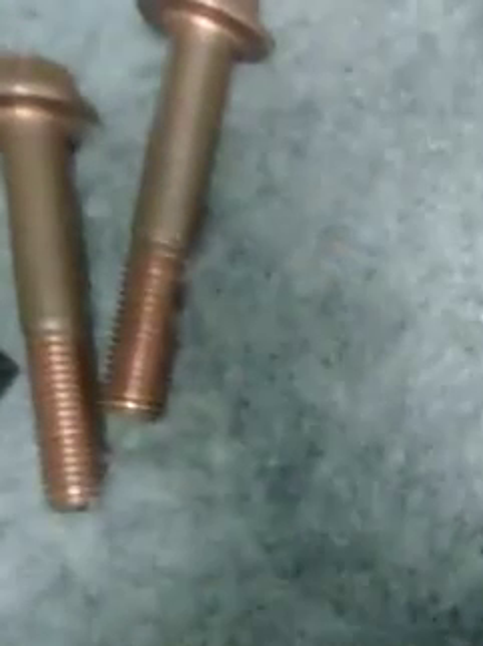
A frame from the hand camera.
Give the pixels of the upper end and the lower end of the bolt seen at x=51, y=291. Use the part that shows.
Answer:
x=31, y=56 and x=75, y=509
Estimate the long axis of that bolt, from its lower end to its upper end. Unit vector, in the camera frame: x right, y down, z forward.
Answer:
[-0.08, -0.96, 0.27]
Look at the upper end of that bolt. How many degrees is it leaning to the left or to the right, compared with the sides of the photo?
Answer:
6° left
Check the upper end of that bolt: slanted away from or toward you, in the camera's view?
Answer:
away
